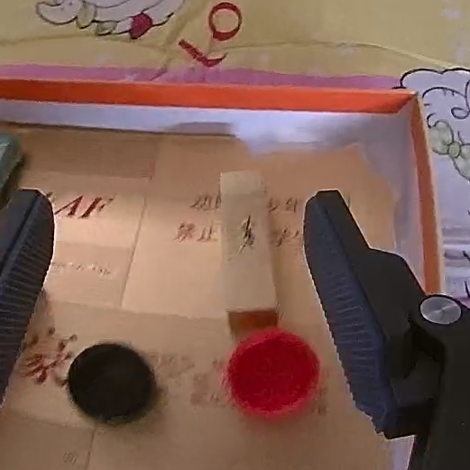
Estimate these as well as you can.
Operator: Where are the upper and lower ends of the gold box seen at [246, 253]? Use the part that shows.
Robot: [240, 170] and [251, 335]
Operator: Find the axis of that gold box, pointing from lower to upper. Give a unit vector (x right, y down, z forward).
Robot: (-0.05, -0.88, 0.48)
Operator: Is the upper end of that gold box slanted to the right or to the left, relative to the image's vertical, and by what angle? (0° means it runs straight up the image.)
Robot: left by 4°
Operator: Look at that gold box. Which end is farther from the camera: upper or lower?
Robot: upper
